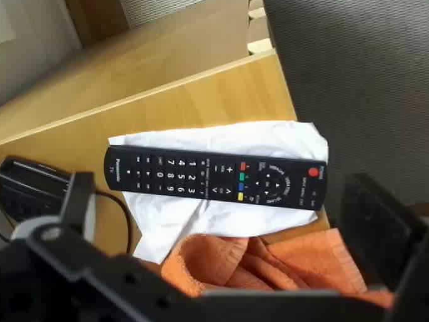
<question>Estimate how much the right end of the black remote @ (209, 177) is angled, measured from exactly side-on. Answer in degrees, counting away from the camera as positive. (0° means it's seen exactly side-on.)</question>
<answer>-6</answer>
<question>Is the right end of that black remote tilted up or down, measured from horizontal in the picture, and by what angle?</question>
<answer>7 degrees down</answer>
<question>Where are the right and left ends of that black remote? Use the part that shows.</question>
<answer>(326, 190) and (103, 165)</answer>
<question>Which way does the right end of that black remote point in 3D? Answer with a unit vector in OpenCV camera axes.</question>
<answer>[0.99, 0.10, -0.10]</answer>
